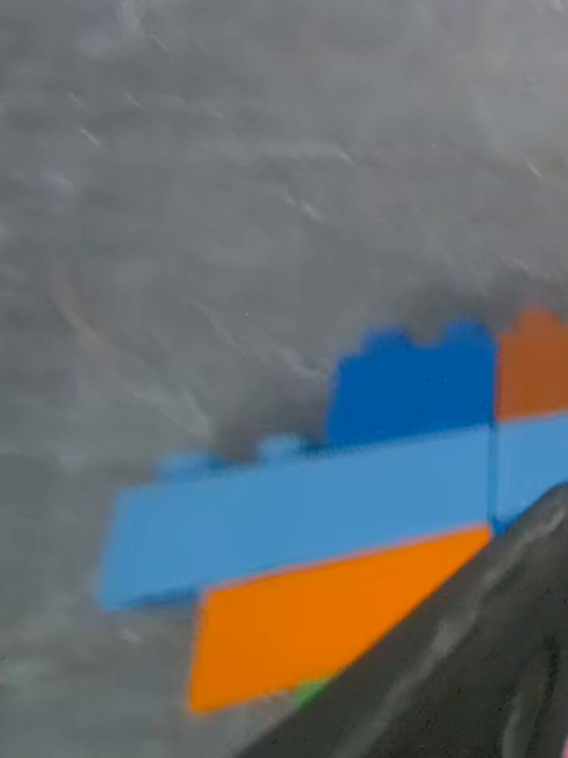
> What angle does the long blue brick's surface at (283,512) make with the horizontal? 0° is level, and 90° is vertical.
1 degree
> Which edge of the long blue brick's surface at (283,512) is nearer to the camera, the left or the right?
right
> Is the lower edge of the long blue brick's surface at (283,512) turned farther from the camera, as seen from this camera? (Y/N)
N
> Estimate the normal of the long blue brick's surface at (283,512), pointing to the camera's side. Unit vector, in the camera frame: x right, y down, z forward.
x=-0.26, y=-0.26, z=-0.93
